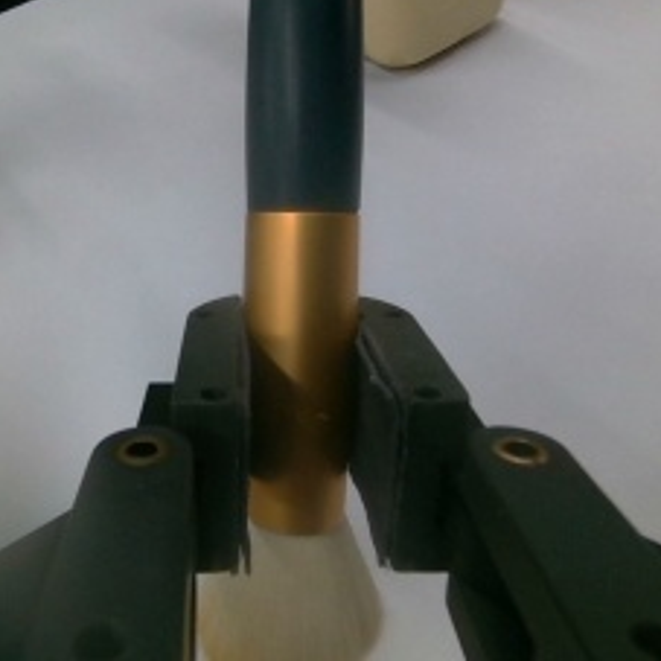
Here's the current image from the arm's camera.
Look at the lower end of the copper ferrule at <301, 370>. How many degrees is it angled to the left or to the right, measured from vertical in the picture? 0°.
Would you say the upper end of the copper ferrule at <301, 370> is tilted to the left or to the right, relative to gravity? To the right.
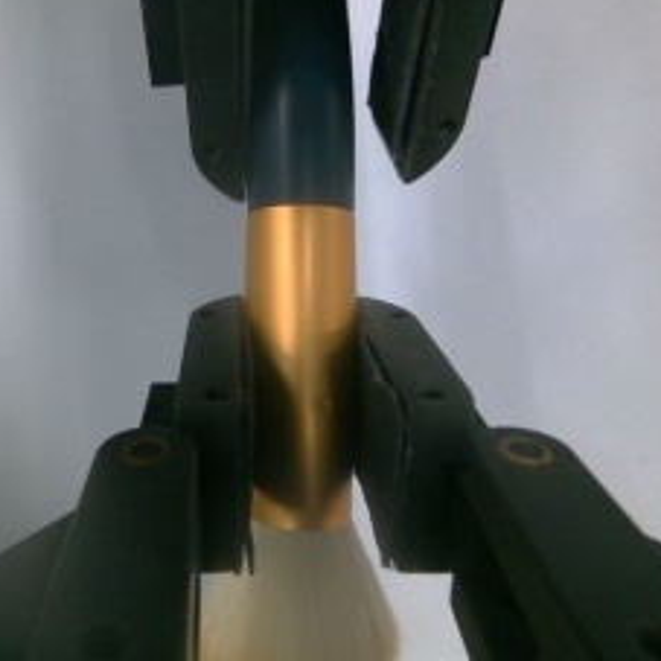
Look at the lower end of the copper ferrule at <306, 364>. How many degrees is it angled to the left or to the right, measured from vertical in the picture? 0°.
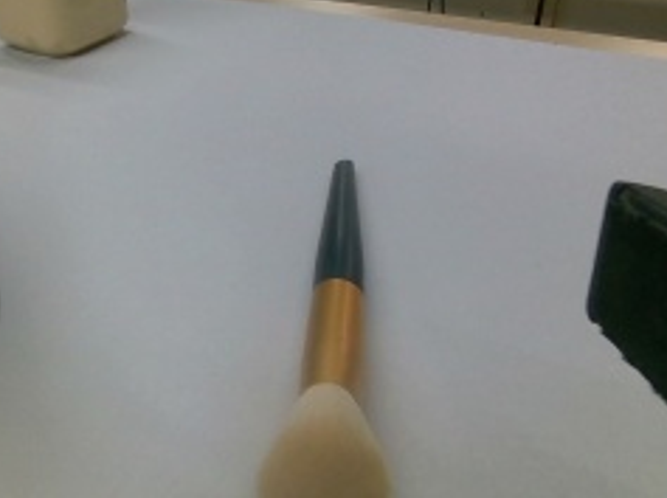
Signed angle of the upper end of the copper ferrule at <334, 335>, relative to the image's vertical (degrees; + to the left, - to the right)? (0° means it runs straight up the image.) -5
